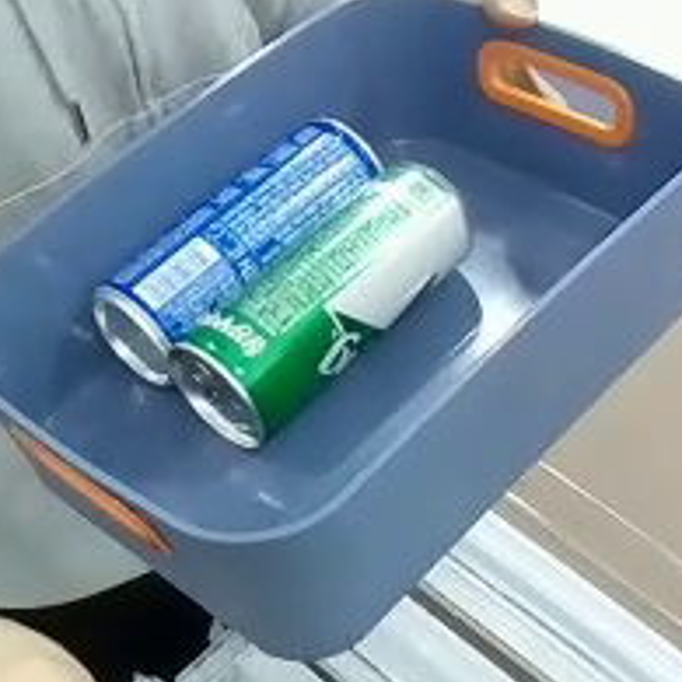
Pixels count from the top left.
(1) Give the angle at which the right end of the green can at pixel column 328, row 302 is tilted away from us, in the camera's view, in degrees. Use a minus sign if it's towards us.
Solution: 26
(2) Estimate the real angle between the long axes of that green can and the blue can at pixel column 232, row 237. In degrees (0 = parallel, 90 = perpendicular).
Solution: 2°.
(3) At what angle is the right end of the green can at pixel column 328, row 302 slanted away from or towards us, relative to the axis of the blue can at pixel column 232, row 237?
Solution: Towards by 1°.
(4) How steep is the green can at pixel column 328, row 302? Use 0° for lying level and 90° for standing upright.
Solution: 2°.
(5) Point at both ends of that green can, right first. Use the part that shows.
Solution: column 454, row 189 and column 205, row 418
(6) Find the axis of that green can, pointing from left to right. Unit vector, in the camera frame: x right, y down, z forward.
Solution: x=0.65, y=-0.63, z=0.42
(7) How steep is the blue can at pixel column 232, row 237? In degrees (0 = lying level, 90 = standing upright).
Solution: 0°.
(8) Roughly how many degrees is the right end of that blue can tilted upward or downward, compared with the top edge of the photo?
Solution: Up by 39°.
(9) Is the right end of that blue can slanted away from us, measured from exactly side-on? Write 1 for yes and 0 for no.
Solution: 1
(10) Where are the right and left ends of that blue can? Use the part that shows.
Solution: column 360, row 137 and column 106, row 341
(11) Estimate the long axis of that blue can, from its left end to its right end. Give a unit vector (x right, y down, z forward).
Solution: x=0.67, y=-0.60, z=0.44
